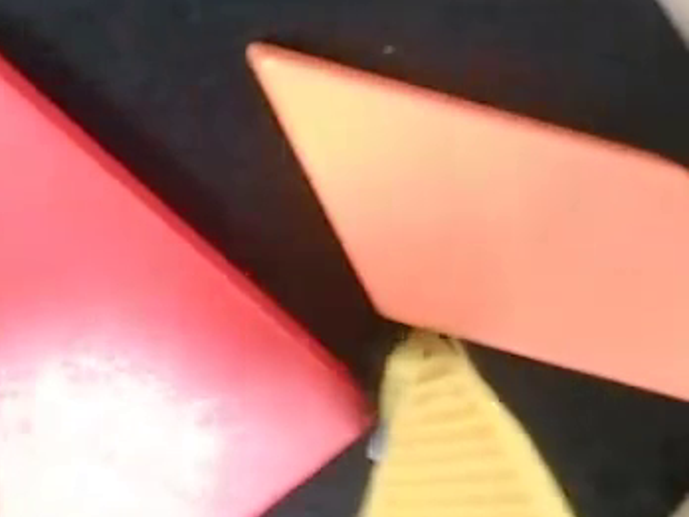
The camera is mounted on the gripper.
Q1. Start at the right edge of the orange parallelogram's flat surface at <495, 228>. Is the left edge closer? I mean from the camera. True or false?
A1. True.

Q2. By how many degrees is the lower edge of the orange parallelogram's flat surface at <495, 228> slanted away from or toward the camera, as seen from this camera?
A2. 30° away.

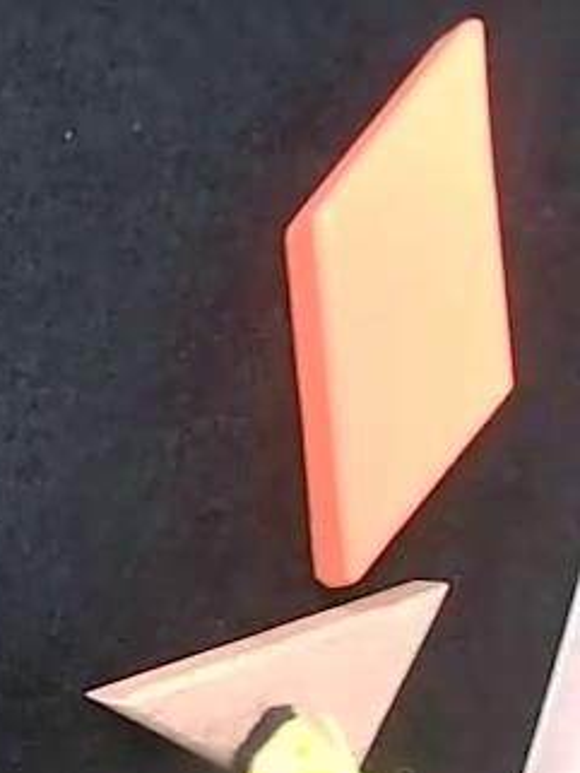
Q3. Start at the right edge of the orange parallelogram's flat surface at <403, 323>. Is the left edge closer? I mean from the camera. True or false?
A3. True.

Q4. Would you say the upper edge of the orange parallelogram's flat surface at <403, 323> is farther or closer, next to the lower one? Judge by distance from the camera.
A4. Farther.

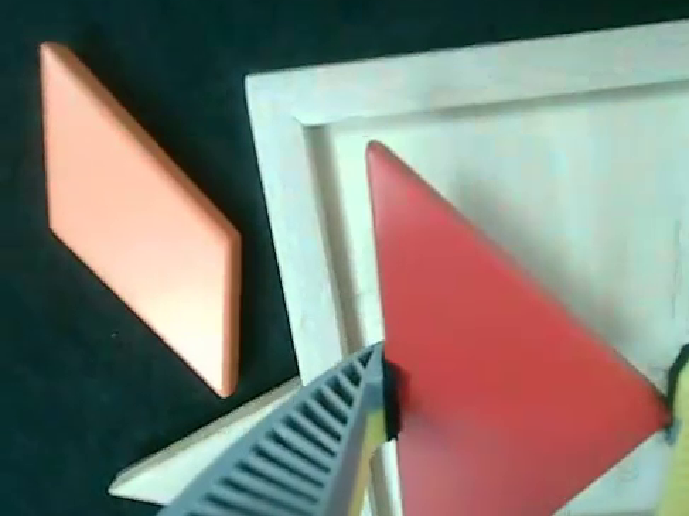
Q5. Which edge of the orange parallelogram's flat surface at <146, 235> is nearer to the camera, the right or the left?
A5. Right.

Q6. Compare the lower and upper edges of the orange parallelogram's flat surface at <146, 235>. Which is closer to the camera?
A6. Upper.

